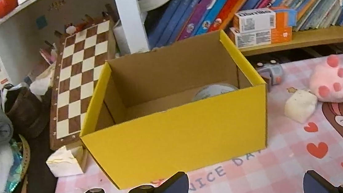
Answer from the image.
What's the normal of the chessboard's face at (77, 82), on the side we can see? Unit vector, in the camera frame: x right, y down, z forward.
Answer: [-0.21, -0.42, -0.88]
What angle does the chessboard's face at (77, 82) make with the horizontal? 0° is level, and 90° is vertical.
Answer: 29 deg
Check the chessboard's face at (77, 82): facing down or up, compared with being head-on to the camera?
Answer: Up
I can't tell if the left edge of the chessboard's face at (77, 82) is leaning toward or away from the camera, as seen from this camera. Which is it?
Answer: Away
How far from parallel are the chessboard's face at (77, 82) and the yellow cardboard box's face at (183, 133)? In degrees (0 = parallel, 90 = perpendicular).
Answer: 61 deg
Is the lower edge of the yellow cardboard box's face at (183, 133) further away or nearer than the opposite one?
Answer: Further away
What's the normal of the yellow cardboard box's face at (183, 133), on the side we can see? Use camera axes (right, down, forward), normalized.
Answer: [0.08, 0.55, -0.83]
